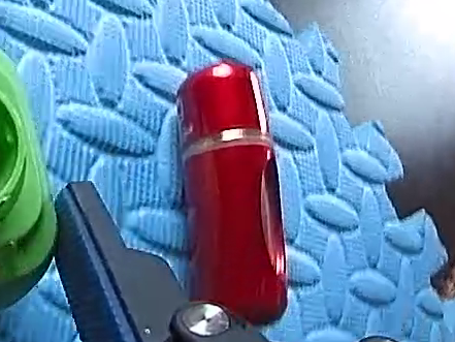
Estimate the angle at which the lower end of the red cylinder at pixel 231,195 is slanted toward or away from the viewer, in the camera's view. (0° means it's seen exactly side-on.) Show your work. Ends: lower 236,329; upper 217,62
Axis, upper to lower (right, down, forward): x=0.11, y=0.97, z=-0.22
Result: toward the viewer by 11 degrees
